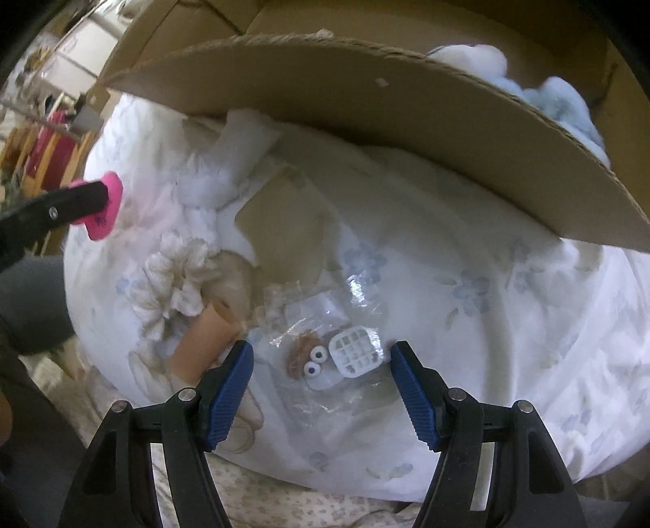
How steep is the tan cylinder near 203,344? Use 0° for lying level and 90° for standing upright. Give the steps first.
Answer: Ends: lower 177,378; upper 231,310
Axis, upper to lower (right, down, forward): (-0.68, 0.73, 0.00)
Up: (-0.15, -0.11, -0.98)
Result: 1 degree
